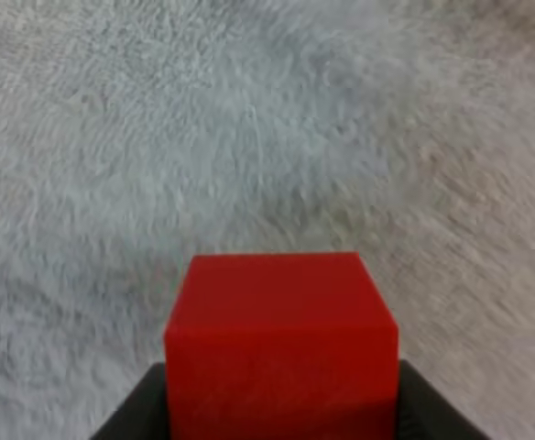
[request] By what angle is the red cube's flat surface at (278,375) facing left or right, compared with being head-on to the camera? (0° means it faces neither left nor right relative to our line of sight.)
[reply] 4° right
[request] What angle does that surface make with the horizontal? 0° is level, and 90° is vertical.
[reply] 9°
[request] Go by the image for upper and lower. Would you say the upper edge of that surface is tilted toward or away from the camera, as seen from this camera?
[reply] toward
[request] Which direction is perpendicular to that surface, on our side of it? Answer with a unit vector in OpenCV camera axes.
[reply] [0.04, 0.18, -0.98]
